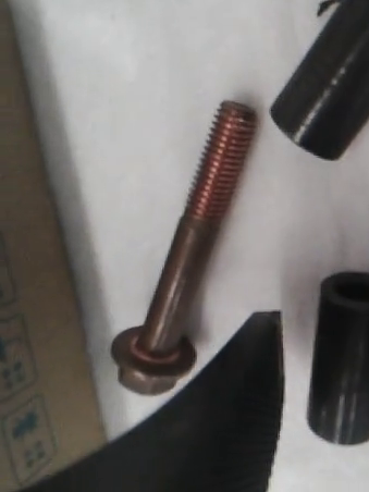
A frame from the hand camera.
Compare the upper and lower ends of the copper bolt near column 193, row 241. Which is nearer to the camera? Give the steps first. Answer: Ends: lower column 139, row 393; upper column 242, row 103
Axis, upper to lower (right, down, forward): x=-0.28, y=0.86, z=0.43
Result: the upper end
